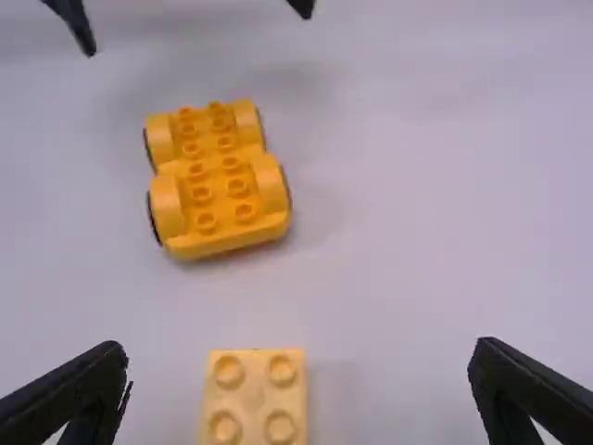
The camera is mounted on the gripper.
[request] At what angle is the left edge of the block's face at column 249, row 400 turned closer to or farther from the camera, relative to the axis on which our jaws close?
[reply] 1° closer.
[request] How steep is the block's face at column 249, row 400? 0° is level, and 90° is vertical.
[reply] 3°.
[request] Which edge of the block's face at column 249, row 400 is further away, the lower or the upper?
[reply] Upper.
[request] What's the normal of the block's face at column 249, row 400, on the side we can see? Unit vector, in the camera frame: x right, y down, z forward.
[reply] [0.00, -0.61, -0.79]
